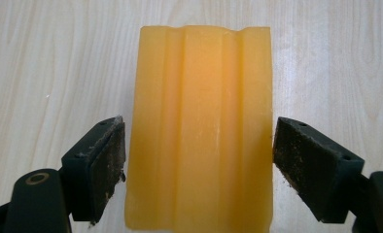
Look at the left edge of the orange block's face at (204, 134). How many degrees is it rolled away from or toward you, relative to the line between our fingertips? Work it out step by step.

Normal (right, down, forward): x=0.00, y=-0.15, z=-0.99
Line between the fingertips: x=1.00, y=0.00, z=0.05
Result: 3 deg away from me

